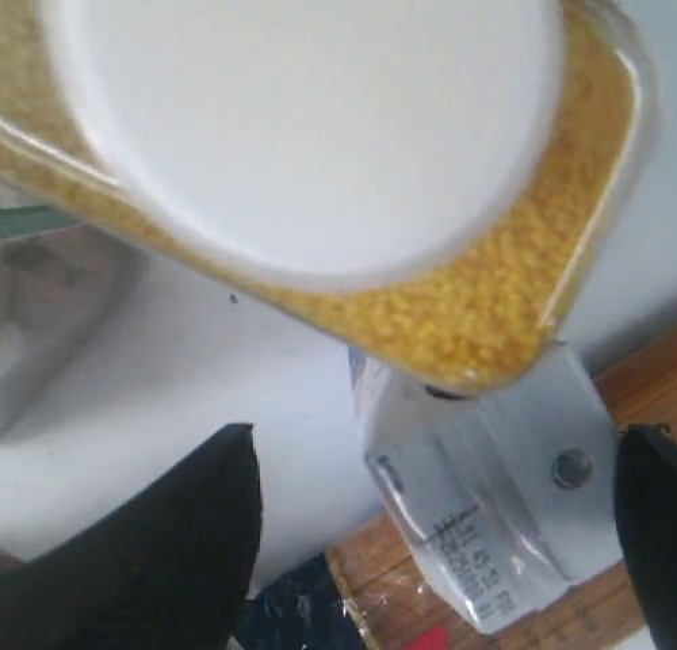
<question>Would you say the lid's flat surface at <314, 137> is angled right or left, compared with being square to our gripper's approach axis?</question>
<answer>Right.</answer>
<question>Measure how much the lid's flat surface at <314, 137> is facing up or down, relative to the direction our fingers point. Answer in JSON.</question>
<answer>{"direction": "up", "degrees": 13}</answer>
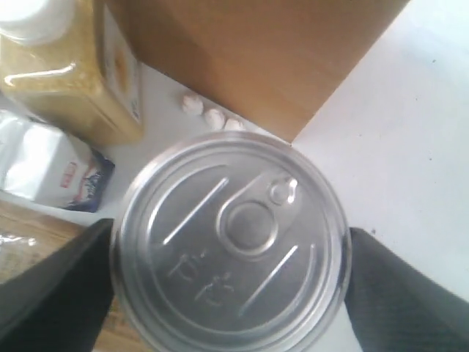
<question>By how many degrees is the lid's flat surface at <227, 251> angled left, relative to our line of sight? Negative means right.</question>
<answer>-3</answer>
